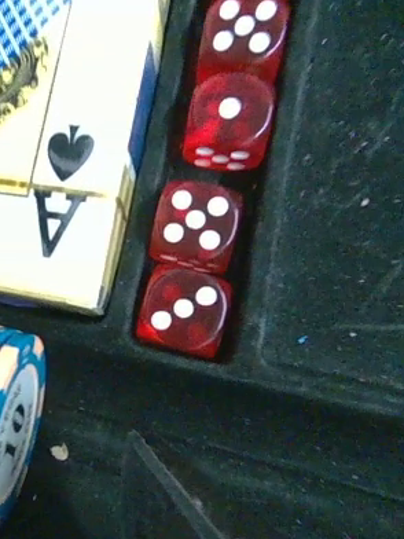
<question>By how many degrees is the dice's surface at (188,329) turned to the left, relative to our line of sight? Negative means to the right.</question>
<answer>-2</answer>
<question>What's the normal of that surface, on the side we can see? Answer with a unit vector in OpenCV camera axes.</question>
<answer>x=0.06, y=-0.13, z=-0.99</answer>
